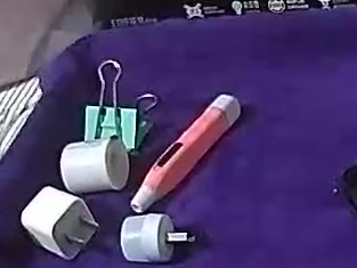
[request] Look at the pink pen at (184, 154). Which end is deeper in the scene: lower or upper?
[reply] upper
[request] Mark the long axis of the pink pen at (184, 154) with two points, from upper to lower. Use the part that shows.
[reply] (236, 99) and (134, 211)
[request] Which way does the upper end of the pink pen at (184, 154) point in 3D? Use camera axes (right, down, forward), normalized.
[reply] (0.63, -0.65, 0.43)
